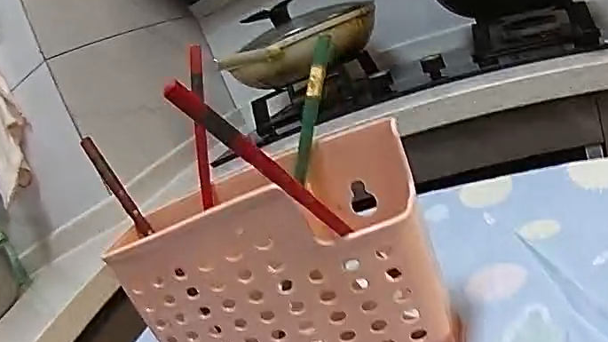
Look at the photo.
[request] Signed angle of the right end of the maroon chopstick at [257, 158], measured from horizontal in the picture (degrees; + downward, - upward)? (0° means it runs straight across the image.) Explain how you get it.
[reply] Ends: right [348, 235]; left [166, 84]
Result: 40
